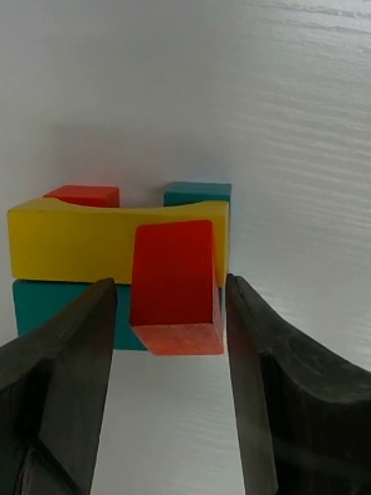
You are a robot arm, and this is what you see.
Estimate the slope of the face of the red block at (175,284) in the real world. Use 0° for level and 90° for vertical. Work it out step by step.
Normal (right, down, forward): [-0.16, -0.41, -0.90]
Up: [-0.12, 0.29, -0.95]
Result: 41 degrees
